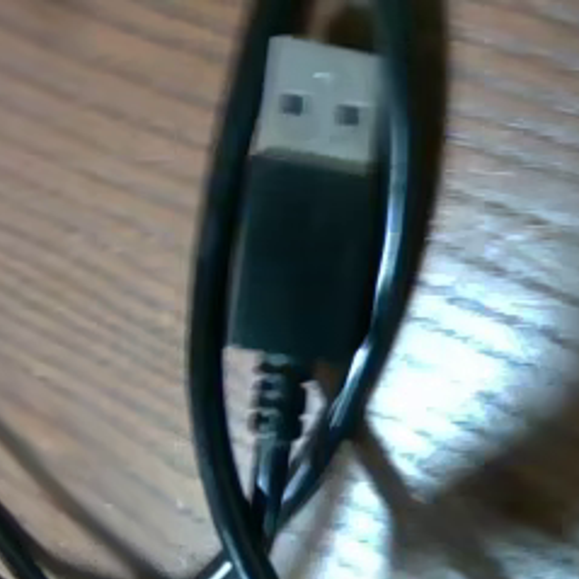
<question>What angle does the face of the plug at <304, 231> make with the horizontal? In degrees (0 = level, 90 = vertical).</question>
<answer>29 deg.</answer>
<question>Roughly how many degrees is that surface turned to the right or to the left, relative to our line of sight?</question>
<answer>To the left by 4 deg.</answer>
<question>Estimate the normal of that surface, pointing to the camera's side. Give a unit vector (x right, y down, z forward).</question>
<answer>(-0.09, 0.05, -1.00)</answer>
